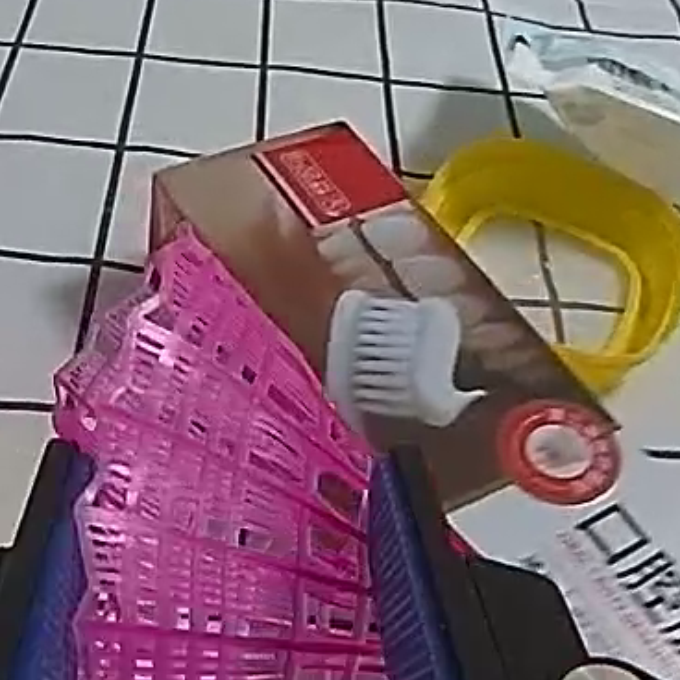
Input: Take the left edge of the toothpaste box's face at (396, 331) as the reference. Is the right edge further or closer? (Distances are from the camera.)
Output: Further
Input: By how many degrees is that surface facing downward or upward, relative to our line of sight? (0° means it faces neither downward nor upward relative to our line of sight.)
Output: Up by 44°
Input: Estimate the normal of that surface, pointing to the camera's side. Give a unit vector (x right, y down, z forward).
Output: x=0.13, y=-0.68, z=-0.72
